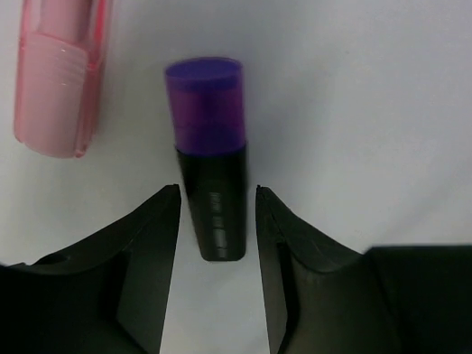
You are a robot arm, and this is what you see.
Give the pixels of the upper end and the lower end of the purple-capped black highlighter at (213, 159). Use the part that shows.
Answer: (204, 57) and (223, 261)
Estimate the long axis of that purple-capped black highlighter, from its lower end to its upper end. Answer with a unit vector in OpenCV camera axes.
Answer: (-0.03, -0.75, -0.66)
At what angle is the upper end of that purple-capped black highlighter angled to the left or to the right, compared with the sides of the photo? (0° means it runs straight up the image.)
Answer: left by 5 degrees
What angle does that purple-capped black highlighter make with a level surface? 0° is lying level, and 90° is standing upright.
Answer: 0 degrees
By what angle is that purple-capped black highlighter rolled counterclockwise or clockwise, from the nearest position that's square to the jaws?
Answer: CCW by 2 degrees
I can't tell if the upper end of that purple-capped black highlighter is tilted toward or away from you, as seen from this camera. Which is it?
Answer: toward
